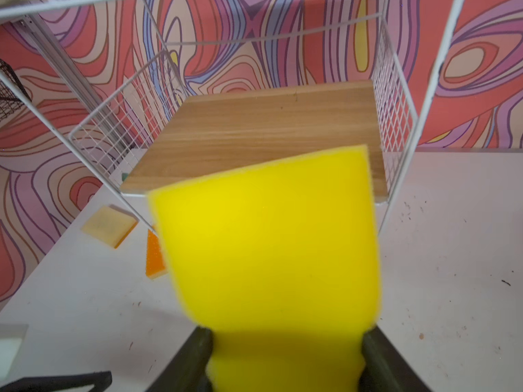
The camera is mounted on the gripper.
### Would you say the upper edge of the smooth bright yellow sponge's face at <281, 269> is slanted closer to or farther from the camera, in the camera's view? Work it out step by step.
Normal (right, down, forward): (-0.12, 0.16, -0.98)
Result: Closer

